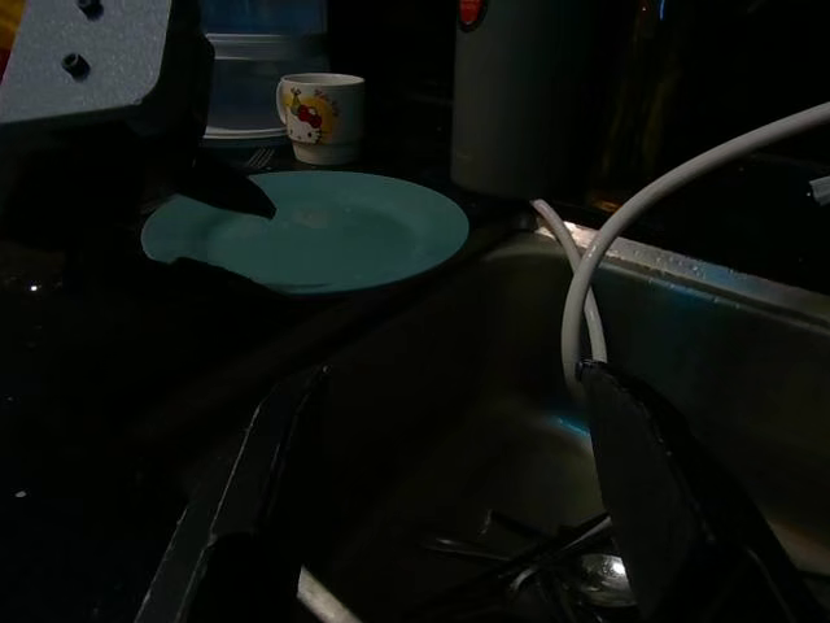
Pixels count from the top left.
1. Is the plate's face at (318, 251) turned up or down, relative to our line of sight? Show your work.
Normal (right, down, forward): x=0.09, y=-0.84, z=-0.53
Result: Up.
